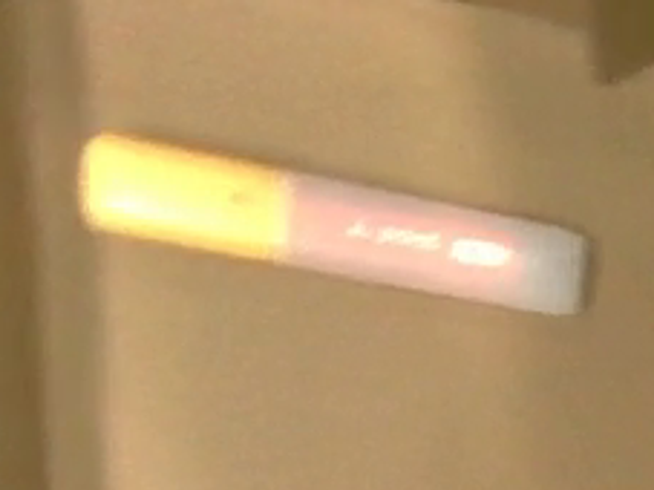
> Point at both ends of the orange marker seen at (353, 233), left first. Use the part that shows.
(81, 177) and (585, 280)
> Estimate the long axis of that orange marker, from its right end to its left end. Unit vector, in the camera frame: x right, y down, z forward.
[-0.98, -0.13, 0.16]
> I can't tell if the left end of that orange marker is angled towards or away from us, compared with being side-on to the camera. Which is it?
away
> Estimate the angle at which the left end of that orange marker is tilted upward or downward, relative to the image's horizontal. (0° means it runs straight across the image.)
11° up
